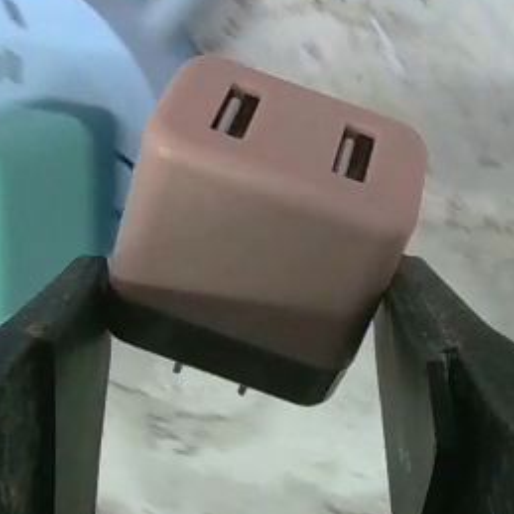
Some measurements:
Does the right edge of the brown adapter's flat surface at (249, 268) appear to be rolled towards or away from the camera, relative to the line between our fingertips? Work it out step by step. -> Normal (right, down, forward): (-0.22, 0.60, -0.77)
Line between the fingertips: (1.00, -0.01, -0.03)
Result: Towards.
